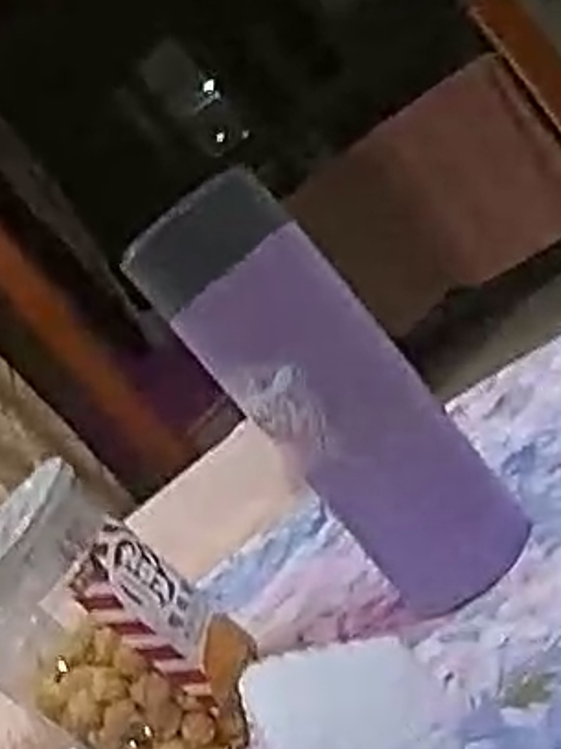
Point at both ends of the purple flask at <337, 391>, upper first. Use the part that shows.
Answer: <181, 202> and <491, 585>
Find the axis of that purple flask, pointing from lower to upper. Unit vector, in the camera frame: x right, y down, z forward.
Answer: (-0.63, -0.77, -0.09)
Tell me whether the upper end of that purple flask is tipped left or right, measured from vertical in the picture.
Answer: left
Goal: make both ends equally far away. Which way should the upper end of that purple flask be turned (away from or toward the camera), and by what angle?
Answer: turn it away from the camera by 8°
